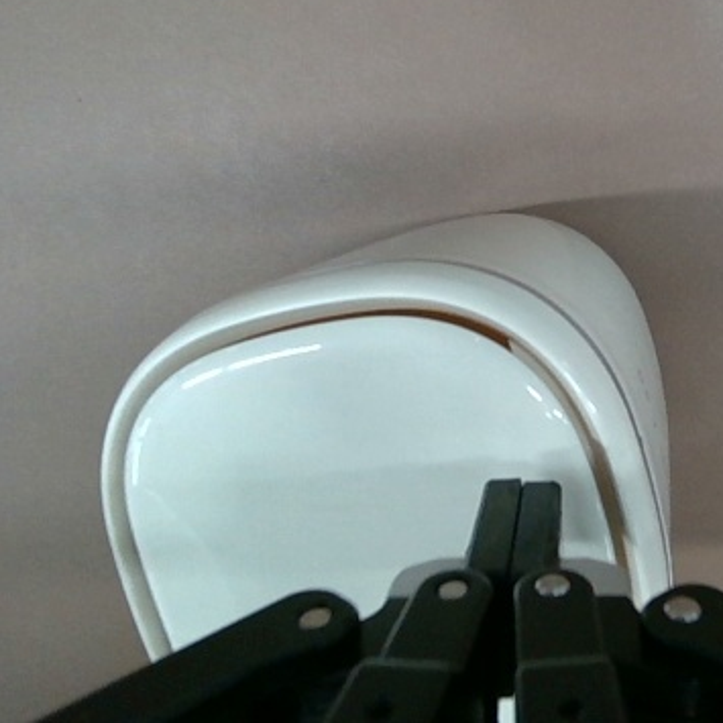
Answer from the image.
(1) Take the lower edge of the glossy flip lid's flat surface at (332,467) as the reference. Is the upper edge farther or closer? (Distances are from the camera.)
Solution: Closer
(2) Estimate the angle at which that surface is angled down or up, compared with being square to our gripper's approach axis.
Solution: Down by 2 deg
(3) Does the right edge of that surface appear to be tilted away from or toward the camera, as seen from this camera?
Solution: Toward
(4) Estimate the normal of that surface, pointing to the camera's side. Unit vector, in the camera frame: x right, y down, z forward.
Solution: (-0.39, 0.31, -0.87)
